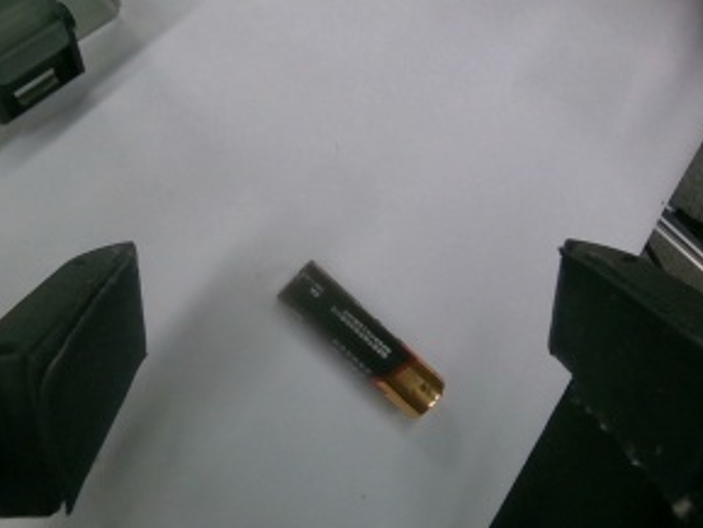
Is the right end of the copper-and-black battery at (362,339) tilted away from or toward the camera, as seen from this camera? Away.
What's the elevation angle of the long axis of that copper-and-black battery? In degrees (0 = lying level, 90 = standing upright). 1 deg.
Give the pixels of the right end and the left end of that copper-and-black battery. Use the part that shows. (432,406) and (296,276)
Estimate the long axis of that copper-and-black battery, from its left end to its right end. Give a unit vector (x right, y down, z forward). x=0.71, y=0.69, z=0.13
